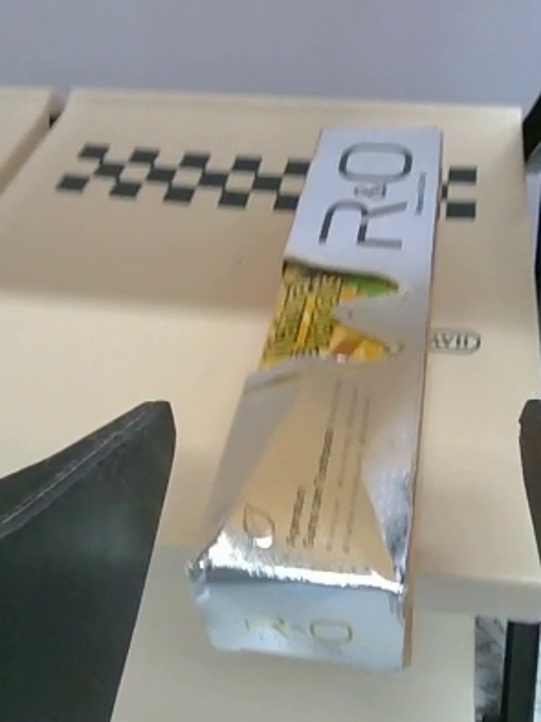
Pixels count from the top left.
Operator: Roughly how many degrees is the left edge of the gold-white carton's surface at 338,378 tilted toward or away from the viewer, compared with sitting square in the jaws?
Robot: away from the viewer by 4 degrees
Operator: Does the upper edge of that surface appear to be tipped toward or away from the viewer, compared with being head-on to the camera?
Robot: away from the viewer
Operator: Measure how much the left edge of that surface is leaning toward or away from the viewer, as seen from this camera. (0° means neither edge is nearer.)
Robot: away from the viewer by 6 degrees
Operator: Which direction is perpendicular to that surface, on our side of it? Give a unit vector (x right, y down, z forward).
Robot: (-0.14, -0.68, -0.72)
